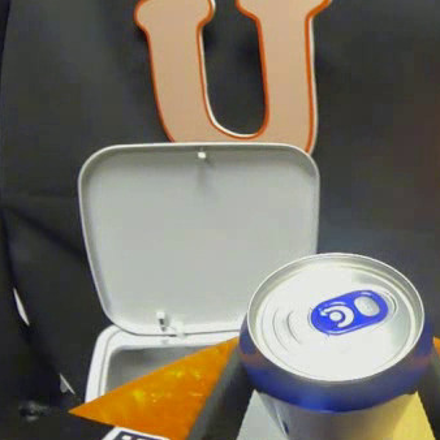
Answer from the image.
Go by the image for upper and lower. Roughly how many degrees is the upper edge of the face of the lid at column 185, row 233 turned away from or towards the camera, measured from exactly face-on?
27° towards the camera
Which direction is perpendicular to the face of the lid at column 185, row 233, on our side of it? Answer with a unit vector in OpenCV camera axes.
[0.18, 0.42, -0.89]
